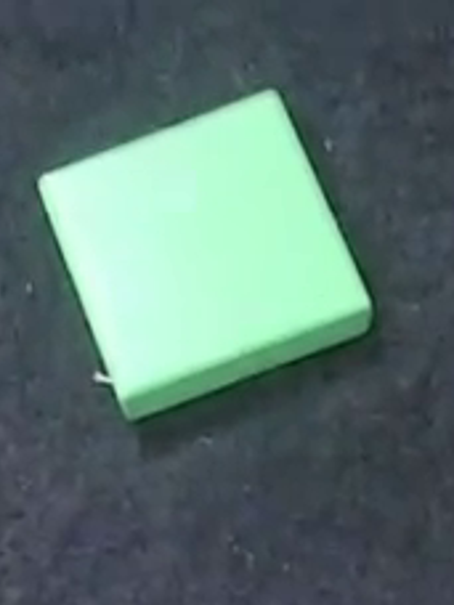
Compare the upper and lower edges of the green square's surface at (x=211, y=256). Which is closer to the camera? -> lower
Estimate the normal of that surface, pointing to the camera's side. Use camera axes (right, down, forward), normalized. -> x=-0.04, y=-0.43, z=-0.90
